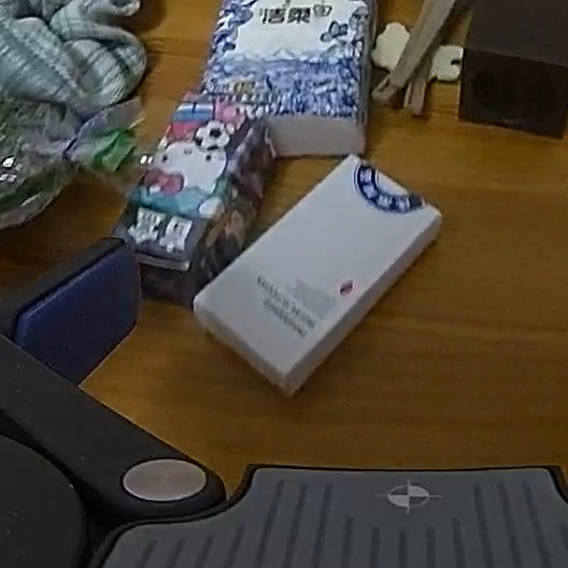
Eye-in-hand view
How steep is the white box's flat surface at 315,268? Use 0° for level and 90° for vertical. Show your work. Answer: Normal (right, down, forward): [-0.10, -0.46, -0.88]
Up: [-0.12, -0.46, -0.88]
Result: 2°
